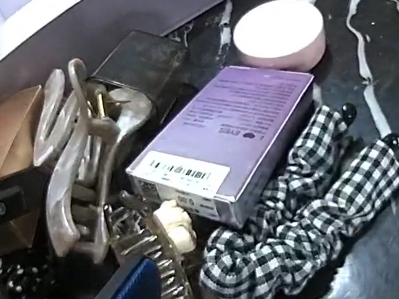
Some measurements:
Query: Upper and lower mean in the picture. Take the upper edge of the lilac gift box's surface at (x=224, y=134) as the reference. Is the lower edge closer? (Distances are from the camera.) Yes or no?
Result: yes
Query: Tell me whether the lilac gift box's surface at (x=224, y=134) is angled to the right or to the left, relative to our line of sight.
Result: to the left
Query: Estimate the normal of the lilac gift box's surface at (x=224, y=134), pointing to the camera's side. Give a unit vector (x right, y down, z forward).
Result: x=-0.21, y=-0.77, z=-0.60
